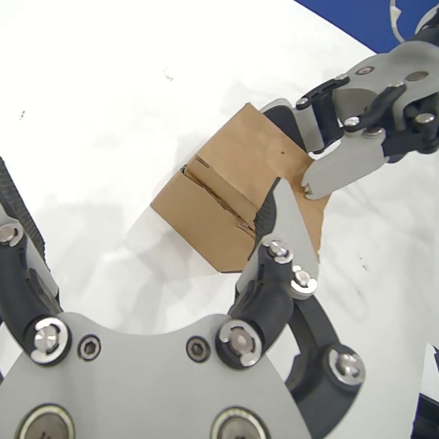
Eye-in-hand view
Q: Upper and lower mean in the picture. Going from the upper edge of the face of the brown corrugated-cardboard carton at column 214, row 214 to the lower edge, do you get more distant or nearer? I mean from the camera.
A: More distant.
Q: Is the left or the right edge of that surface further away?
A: Left.
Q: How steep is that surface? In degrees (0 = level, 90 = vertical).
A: 82°.
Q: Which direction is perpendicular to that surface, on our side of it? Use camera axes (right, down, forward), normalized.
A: [-0.46, 0.67, -0.58]
